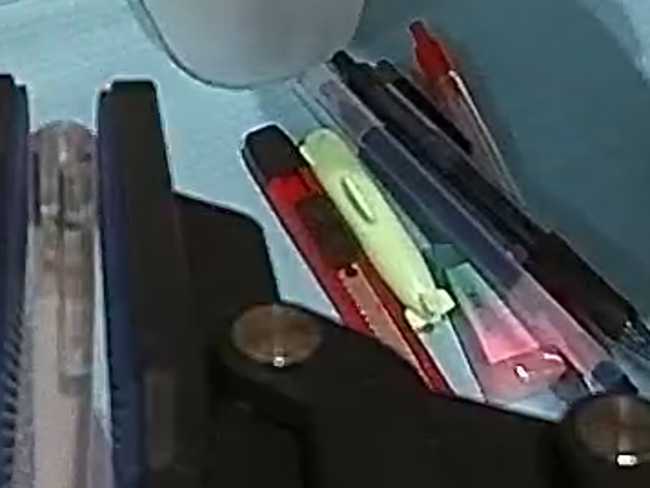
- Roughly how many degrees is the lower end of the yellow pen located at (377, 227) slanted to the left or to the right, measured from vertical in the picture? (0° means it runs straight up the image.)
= To the right by 32°
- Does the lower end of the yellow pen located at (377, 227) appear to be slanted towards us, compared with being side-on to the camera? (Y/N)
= Y
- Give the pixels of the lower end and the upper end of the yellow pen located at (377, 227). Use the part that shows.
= (438, 324) and (315, 130)
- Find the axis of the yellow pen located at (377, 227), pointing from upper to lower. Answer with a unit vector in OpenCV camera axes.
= x=0.48, y=0.80, z=-0.35
